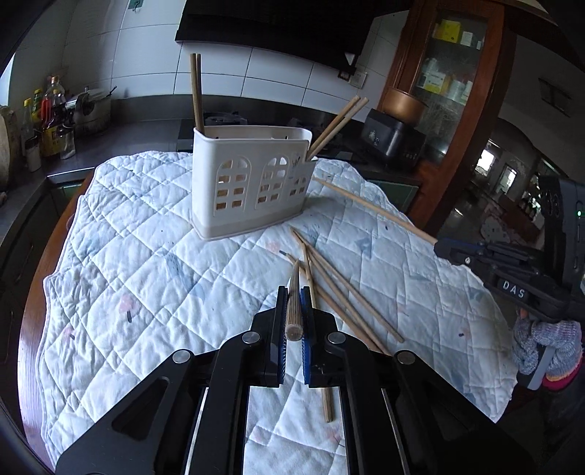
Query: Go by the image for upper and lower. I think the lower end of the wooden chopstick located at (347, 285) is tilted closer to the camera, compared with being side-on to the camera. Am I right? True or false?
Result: True
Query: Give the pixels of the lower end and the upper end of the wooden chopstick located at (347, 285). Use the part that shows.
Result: (403, 342) and (289, 227)
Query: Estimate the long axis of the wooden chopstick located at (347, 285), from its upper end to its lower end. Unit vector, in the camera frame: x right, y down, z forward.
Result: (0.60, 0.62, -0.50)
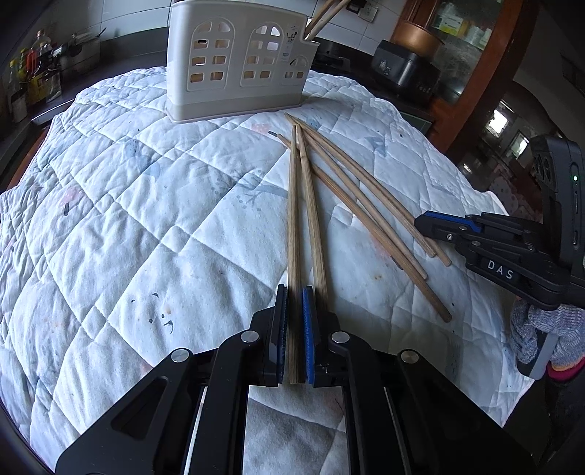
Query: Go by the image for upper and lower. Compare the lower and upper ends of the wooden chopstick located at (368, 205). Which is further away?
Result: Upper
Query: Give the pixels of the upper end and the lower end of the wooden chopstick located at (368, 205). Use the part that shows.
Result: (305, 137) and (425, 280)
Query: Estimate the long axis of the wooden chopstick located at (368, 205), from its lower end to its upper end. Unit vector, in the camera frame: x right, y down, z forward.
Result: (-0.47, -0.77, 0.44)
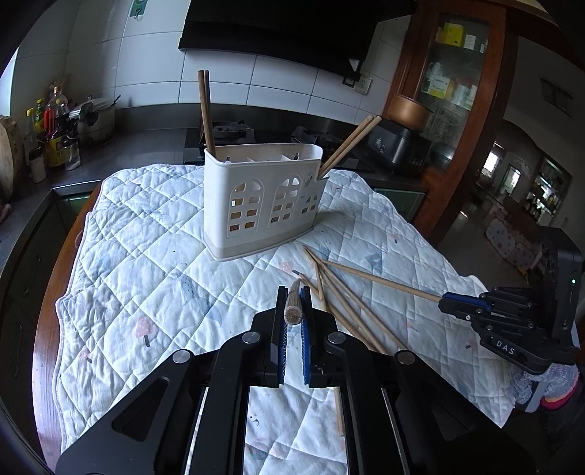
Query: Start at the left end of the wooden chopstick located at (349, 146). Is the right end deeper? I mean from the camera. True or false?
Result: False
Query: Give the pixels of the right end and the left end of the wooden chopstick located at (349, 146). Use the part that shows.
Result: (380, 117) and (317, 177)
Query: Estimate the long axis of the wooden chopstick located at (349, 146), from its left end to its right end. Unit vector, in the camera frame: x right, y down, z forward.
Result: (0.50, -0.39, -0.77)
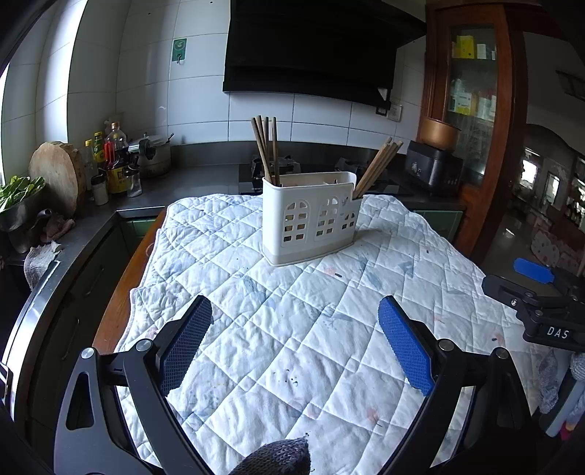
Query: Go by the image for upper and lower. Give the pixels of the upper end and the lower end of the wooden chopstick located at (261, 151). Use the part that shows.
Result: (253, 117) and (270, 185)
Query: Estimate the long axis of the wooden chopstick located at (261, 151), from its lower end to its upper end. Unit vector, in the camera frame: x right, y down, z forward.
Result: (-0.23, -0.90, -0.37)
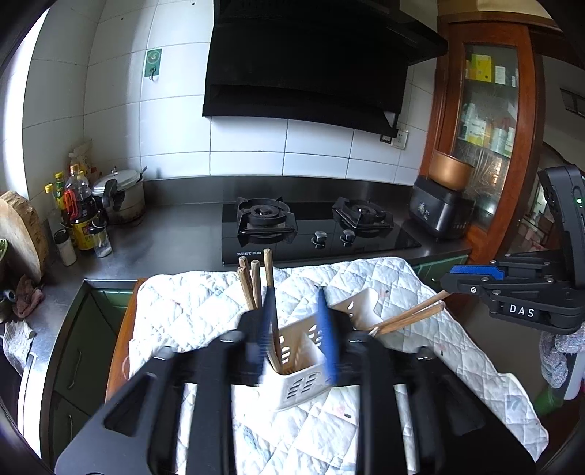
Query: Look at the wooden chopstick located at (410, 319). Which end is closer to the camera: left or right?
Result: Right
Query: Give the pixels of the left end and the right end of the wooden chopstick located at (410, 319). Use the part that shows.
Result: (375, 332) and (445, 304)
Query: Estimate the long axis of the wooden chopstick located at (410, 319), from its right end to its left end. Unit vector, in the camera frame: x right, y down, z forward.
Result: (-0.29, 0.53, 0.80)
